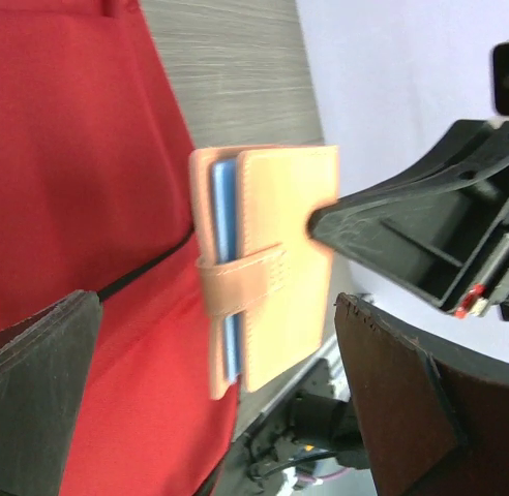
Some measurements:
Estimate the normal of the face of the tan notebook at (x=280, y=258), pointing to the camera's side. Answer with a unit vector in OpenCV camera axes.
[0.73, 0.17, -0.66]

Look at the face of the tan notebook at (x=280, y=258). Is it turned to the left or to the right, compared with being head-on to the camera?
To the right

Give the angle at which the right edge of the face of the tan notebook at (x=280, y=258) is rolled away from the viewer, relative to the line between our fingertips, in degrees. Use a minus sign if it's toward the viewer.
42

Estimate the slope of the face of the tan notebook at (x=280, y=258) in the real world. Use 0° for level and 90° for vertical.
17 degrees

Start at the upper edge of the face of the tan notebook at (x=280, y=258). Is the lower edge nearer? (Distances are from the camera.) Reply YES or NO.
NO

